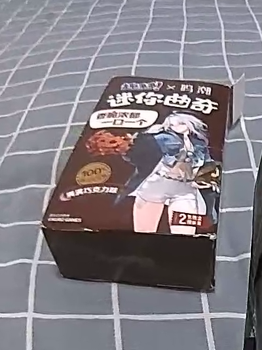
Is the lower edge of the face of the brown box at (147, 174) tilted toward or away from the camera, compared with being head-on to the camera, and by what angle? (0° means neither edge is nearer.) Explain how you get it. Normal (right, down, forward): x=-0.10, y=-0.75, z=-0.66
Result: toward the camera by 49°
